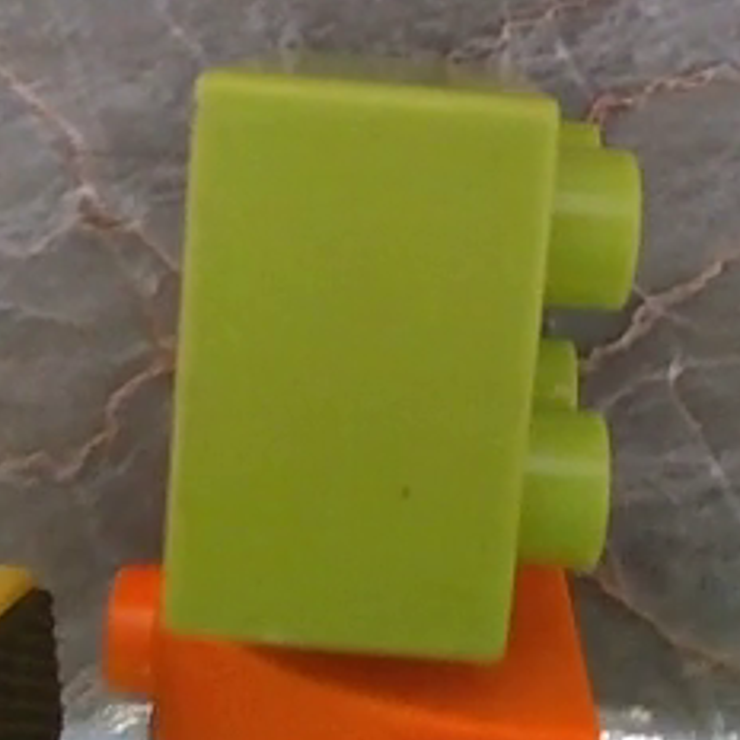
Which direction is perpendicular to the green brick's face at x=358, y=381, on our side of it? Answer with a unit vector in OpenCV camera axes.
(-0.02, 0.29, -0.96)
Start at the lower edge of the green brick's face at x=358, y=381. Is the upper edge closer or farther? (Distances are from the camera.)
Closer
